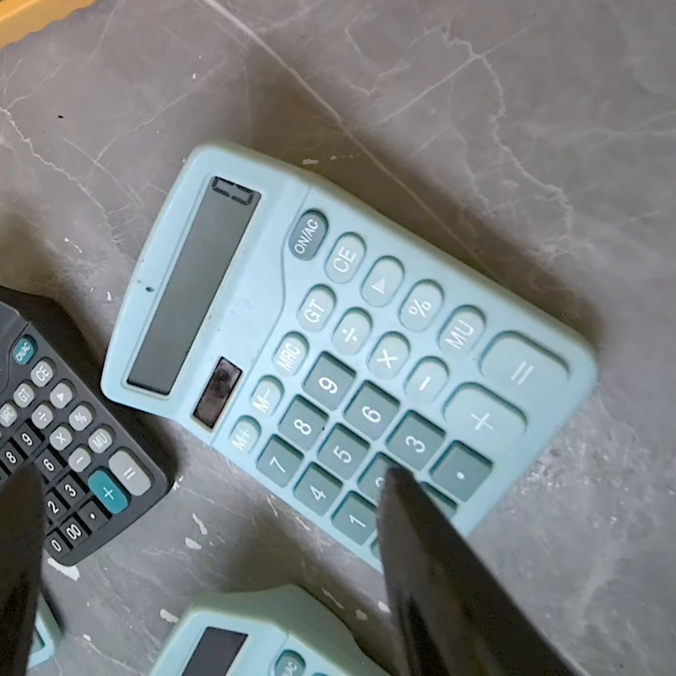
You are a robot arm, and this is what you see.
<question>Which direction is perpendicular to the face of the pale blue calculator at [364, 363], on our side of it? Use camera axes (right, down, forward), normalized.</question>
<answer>x=-0.19, y=0.47, z=-0.86</answer>
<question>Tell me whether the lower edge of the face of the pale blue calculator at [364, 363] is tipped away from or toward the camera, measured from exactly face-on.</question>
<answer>Away</answer>
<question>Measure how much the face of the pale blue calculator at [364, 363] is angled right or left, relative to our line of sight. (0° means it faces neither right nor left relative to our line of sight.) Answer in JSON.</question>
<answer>{"direction": "left", "degrees": 10}</answer>
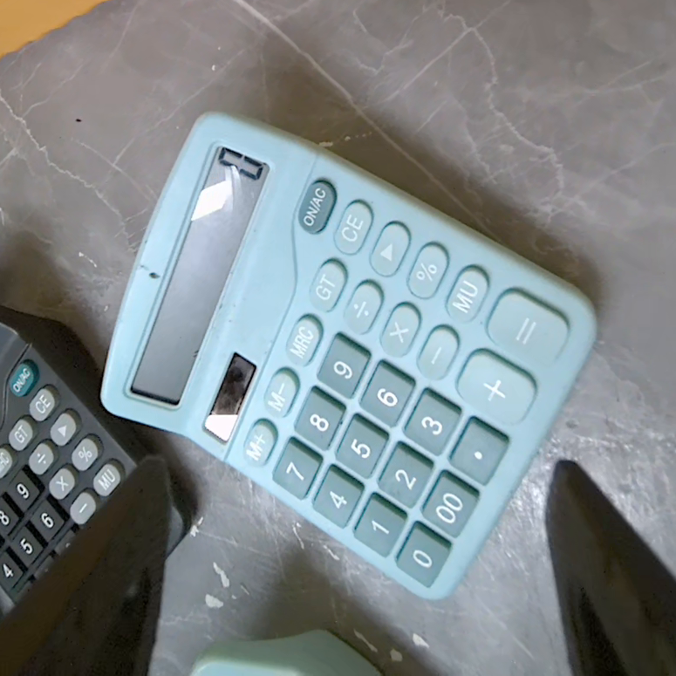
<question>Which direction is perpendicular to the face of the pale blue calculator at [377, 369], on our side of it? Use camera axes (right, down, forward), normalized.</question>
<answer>x=-0.30, y=0.36, z=-0.88</answer>
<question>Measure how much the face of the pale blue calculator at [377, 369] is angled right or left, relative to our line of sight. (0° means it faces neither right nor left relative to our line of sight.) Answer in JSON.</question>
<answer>{"direction": "left", "degrees": 15}</answer>
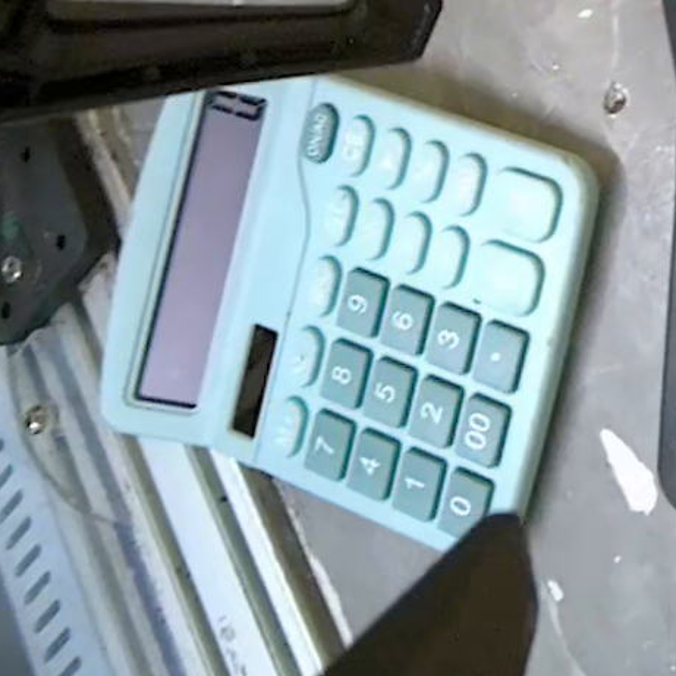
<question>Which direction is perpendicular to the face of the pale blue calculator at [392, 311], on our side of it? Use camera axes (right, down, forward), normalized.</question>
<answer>x=-0.67, y=0.18, z=-0.72</answer>
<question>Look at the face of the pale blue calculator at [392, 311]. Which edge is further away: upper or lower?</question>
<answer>Lower</answer>
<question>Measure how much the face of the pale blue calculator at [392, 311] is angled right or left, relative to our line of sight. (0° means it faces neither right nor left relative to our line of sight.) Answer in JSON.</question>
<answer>{"direction": "left", "degrees": 41}</answer>
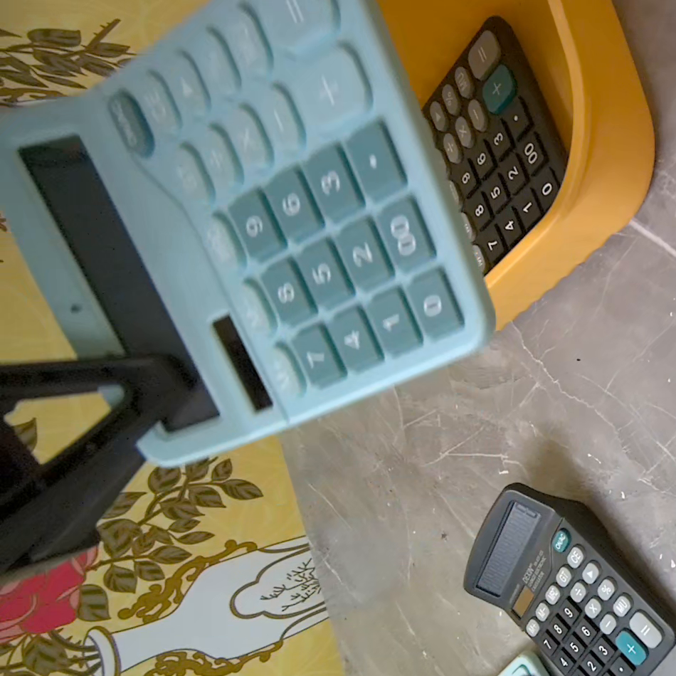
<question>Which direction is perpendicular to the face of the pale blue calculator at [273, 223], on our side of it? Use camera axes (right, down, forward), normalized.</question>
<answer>x=-0.75, y=0.21, z=-0.63</answer>
